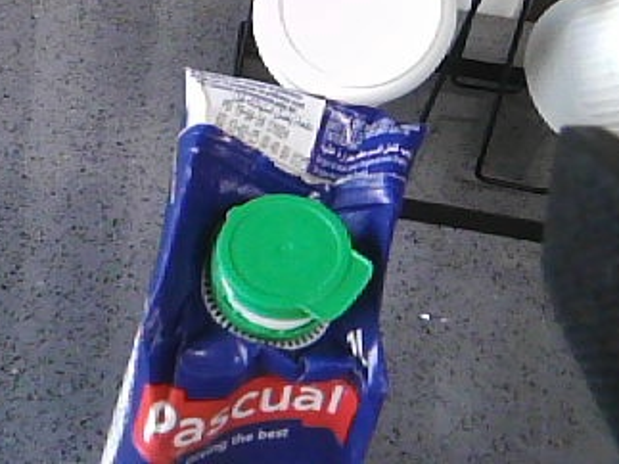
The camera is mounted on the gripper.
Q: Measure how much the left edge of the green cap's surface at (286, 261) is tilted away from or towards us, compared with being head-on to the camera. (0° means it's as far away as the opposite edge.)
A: 5° towards us.
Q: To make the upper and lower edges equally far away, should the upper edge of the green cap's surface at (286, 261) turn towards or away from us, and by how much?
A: Turn it 30° towards us.
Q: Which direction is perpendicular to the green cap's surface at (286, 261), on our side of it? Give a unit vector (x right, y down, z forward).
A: (0.09, -0.53, -0.84)
